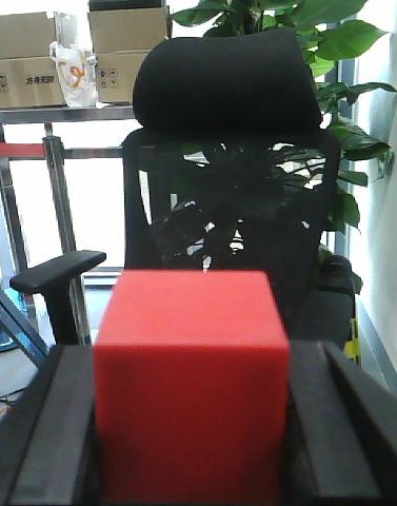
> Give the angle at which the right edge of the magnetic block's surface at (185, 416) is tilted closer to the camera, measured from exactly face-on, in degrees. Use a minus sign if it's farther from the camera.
-1
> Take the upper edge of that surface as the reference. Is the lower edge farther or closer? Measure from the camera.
farther
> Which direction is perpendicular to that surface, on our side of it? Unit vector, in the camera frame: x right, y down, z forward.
x=0.04, y=0.33, z=-0.94
